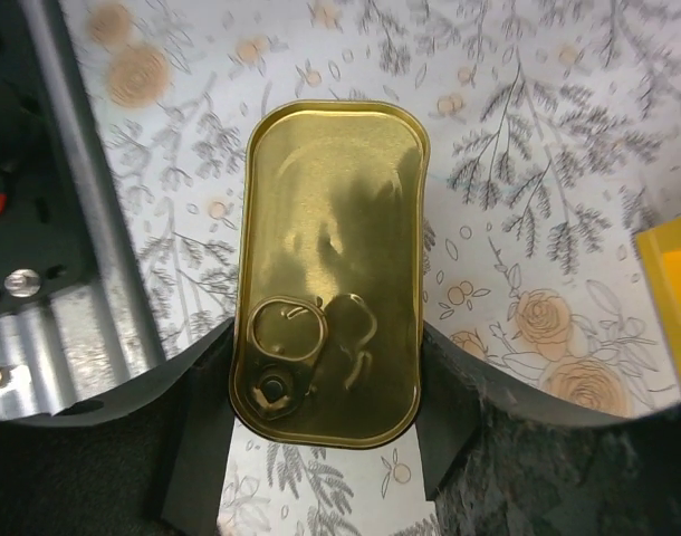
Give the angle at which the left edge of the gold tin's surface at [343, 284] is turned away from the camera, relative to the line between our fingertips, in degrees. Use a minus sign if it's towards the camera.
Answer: 3
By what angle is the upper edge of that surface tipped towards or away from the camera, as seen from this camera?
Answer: away by 10 deg
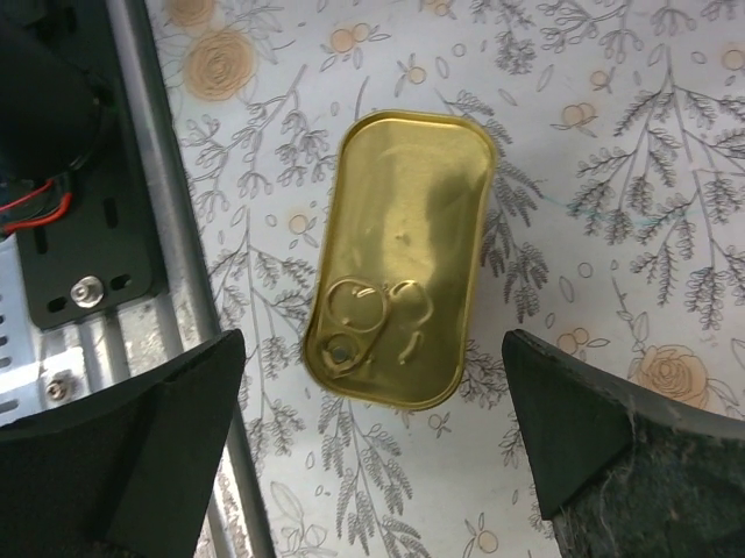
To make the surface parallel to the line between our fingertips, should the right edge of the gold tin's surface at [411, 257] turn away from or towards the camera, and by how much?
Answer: turn it away from the camera by 9 deg
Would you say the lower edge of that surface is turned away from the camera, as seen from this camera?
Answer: nope
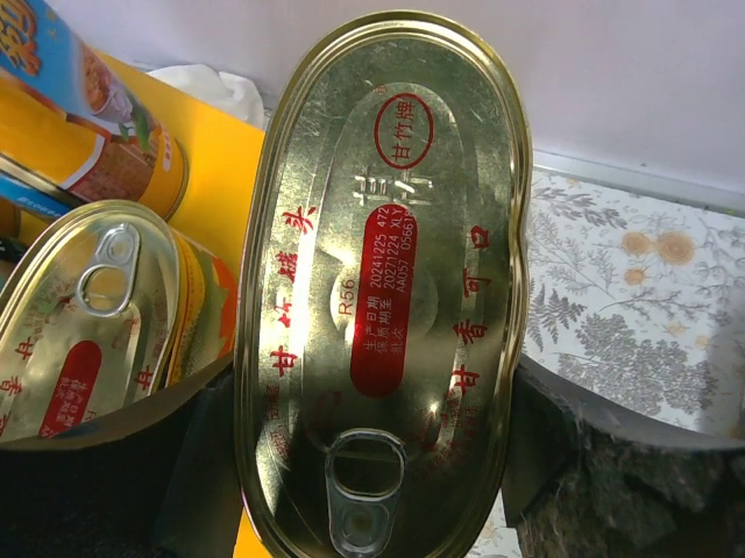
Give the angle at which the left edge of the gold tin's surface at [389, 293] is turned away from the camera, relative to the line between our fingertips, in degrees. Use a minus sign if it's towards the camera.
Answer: 0
